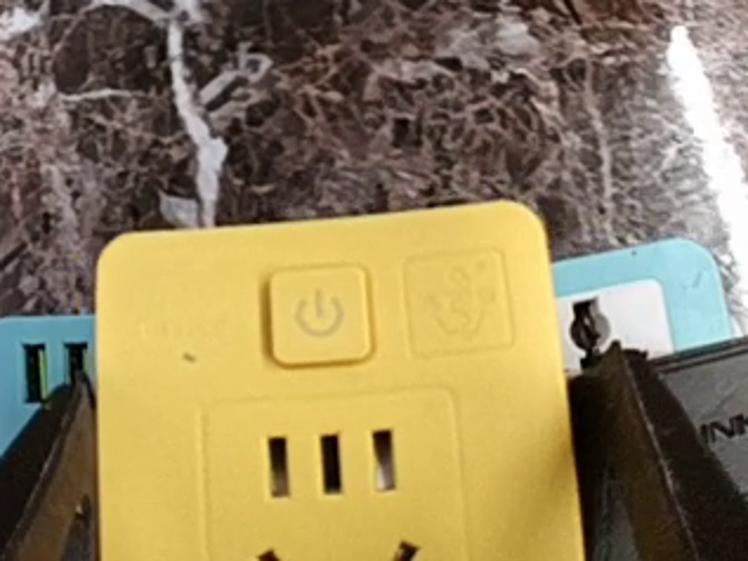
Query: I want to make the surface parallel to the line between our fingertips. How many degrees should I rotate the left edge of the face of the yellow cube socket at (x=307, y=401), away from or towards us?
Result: turn it towards us by 4°
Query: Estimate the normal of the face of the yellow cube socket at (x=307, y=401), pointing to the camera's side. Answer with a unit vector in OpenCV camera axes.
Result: [0.01, -0.24, -0.97]
